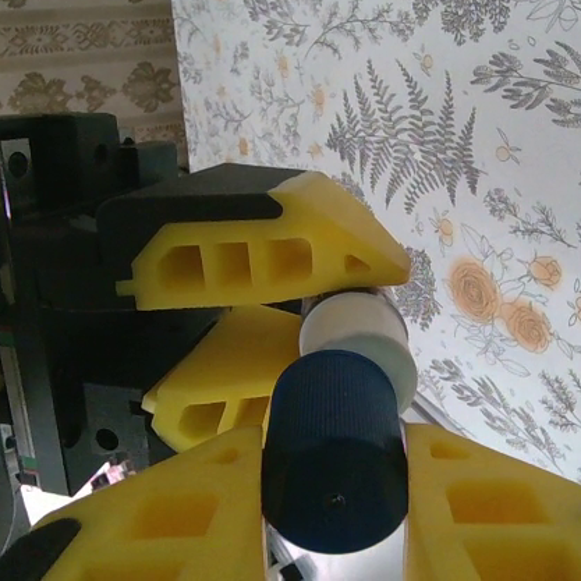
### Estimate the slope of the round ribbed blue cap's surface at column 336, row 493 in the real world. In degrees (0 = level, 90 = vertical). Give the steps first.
Normal (right, down, forward): (-0.08, 0.32, -0.94)
Up: (-0.87, 0.30, -0.40)
Result: 57 deg.

